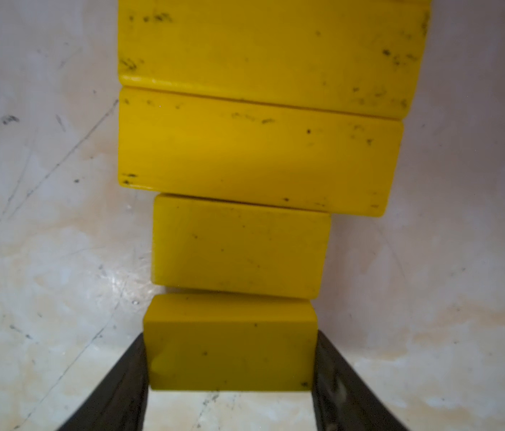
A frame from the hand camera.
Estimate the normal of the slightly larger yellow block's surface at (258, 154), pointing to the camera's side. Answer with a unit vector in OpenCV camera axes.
(0.12, 0.23, -0.97)
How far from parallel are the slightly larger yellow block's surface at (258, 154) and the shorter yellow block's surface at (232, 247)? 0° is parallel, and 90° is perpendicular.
0 degrees
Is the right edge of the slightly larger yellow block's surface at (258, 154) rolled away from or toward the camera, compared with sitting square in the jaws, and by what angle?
0 degrees
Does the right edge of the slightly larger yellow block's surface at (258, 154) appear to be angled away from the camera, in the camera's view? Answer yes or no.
Yes
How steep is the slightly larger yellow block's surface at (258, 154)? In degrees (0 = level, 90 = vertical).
2 degrees
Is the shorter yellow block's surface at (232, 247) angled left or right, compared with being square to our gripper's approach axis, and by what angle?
0 degrees
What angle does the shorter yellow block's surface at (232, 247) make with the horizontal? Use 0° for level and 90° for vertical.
2 degrees
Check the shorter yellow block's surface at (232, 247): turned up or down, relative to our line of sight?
Down
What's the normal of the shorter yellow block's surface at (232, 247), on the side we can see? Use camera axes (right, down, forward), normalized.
(0.13, 0.23, -0.97)
